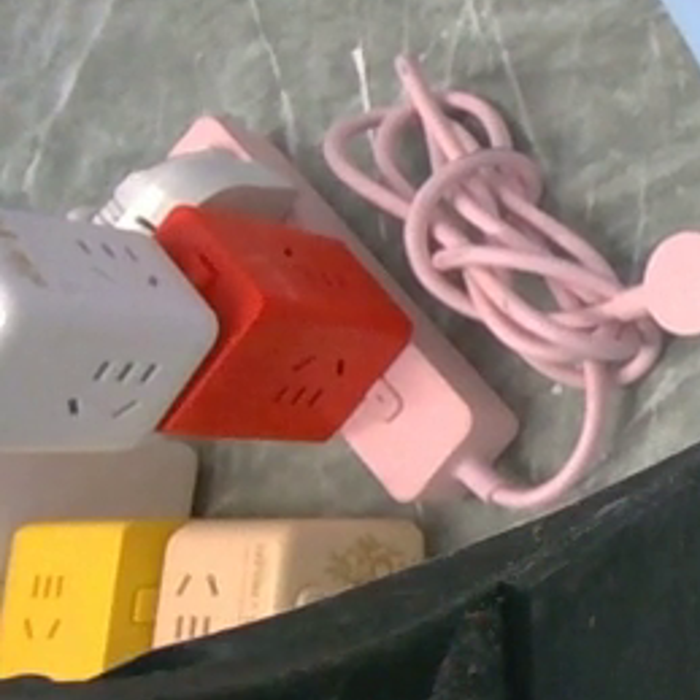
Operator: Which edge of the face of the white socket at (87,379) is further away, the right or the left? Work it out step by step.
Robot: Normal (right, down, forward): x=0.45, y=0.62, z=-0.64
Result: Right
